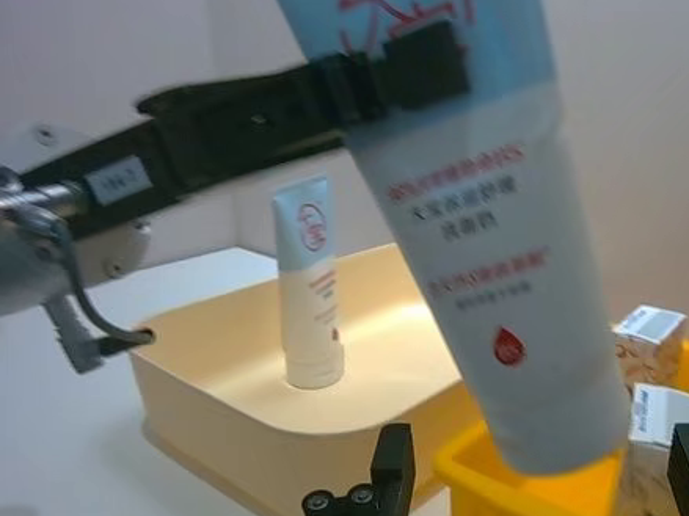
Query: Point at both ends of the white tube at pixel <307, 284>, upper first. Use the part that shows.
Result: <299, 177> and <315, 388>
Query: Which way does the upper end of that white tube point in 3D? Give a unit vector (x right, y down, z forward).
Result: x=-0.04, y=-0.96, z=-0.27
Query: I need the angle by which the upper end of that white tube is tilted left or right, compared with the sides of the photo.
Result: Left by 4°.
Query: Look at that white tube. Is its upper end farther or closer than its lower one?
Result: Closer.
